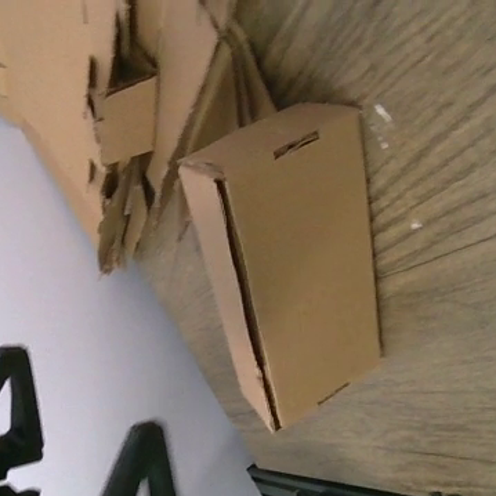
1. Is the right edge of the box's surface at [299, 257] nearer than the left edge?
no
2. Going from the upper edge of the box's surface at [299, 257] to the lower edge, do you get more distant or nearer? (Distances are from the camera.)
more distant
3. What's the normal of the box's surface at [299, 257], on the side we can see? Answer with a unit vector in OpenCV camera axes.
x=0.56, y=0.25, z=-0.79
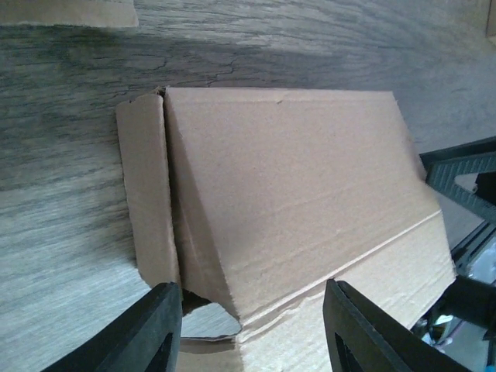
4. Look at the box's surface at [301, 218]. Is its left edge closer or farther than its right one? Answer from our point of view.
closer
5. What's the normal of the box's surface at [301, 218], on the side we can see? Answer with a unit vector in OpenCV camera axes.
x=0.55, y=-0.27, z=-0.79
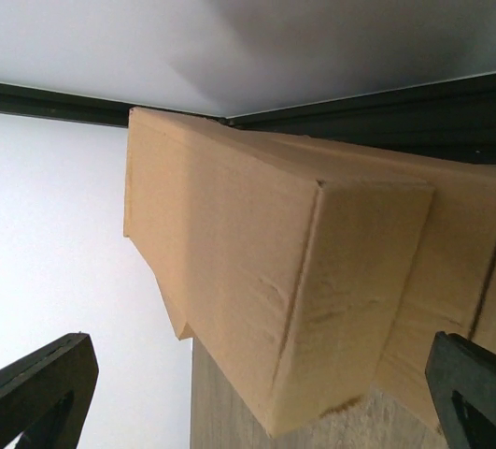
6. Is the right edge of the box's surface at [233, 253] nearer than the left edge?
yes
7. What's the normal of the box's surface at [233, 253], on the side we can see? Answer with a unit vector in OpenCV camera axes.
x=-0.84, y=0.06, z=-0.54
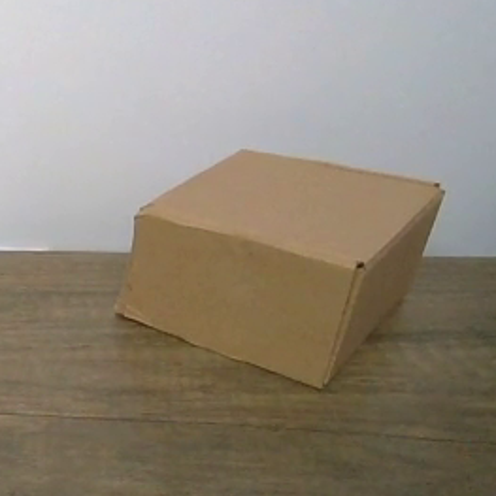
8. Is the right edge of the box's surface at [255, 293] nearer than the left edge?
yes
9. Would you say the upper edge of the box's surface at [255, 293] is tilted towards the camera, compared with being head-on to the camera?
yes
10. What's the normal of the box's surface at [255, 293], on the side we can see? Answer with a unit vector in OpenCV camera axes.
x=-0.40, y=0.33, z=-0.86
